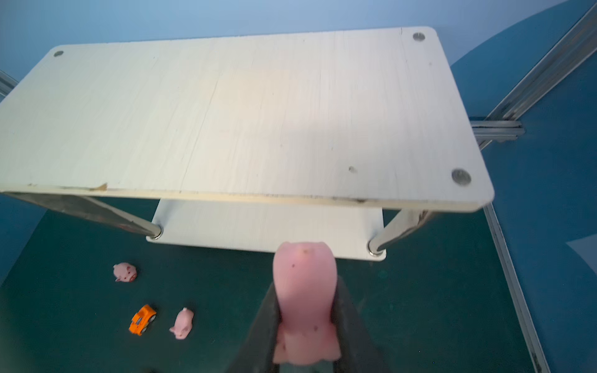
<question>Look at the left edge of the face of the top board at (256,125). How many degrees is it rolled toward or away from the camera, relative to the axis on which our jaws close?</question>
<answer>away from the camera by 6°</answer>
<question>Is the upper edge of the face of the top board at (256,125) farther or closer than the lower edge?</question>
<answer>farther</answer>
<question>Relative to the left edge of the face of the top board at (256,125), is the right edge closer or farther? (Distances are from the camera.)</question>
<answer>closer</answer>
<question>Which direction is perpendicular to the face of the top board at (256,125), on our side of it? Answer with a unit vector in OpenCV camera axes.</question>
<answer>[-0.10, -0.42, -0.90]</answer>
